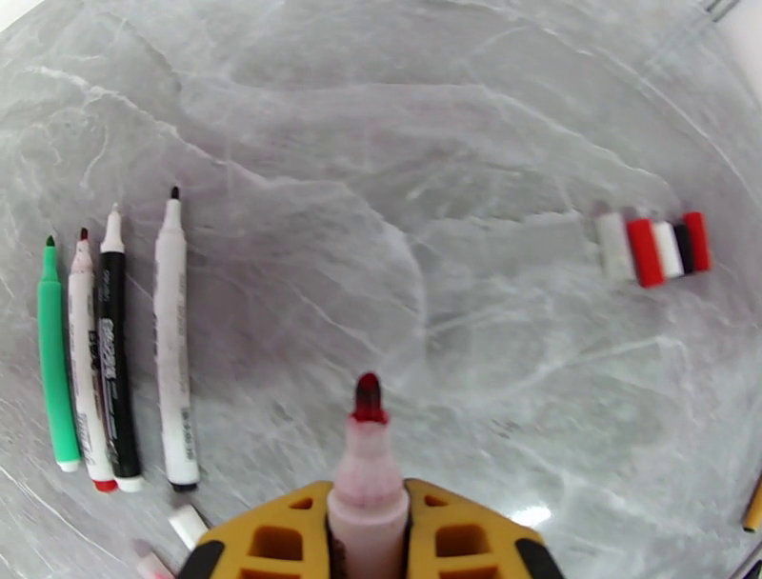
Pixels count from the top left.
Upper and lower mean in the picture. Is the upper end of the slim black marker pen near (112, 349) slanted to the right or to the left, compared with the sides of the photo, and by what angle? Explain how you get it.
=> Ends: upper (117, 205); lower (132, 492)
Result: left by 3°
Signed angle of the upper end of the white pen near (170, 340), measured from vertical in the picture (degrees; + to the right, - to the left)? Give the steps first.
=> Ends: upper (175, 187); lower (187, 491)
Result: -2
